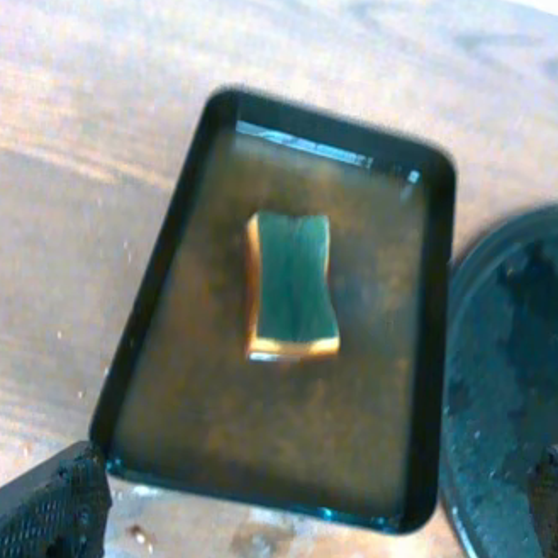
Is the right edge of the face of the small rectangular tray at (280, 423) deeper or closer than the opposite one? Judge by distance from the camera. Deeper
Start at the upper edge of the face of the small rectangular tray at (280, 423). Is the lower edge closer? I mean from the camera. Yes
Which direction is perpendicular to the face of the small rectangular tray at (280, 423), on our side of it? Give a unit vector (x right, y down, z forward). (0.16, -0.43, -0.89)
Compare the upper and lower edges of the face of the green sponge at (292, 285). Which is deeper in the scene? Upper
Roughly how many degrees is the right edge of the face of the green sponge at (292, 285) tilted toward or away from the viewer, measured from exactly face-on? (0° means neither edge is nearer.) Away by 10°
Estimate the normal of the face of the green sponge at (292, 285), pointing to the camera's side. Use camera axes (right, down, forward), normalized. (0.14, -0.44, -0.89)
